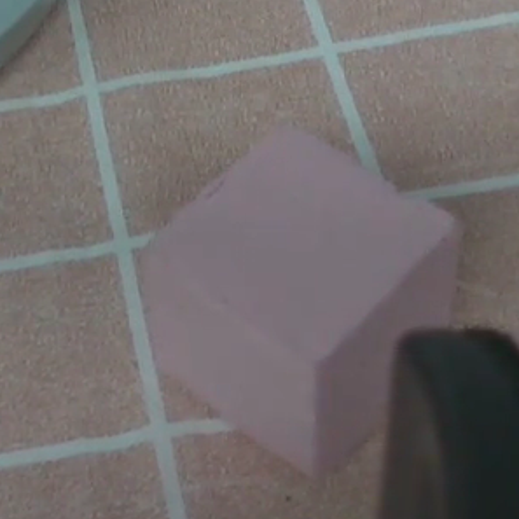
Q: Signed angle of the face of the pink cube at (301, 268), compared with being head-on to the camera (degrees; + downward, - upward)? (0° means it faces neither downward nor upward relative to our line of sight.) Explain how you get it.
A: Normal (right, down, forward): [-0.05, -0.57, -0.82]
Result: -34
